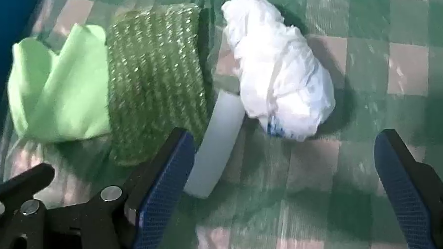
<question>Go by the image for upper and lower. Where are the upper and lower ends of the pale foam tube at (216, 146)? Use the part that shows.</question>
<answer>(235, 95) and (197, 197)</answer>
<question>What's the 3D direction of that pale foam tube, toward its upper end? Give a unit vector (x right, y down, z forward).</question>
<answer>x=0.36, y=-0.93, z=-0.09</answer>
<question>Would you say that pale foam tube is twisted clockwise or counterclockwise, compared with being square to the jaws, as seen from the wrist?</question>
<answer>Clockwise</answer>
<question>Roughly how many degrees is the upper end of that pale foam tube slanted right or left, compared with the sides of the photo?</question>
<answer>21° right</answer>
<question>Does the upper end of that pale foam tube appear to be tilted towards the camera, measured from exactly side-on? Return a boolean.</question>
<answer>True</answer>
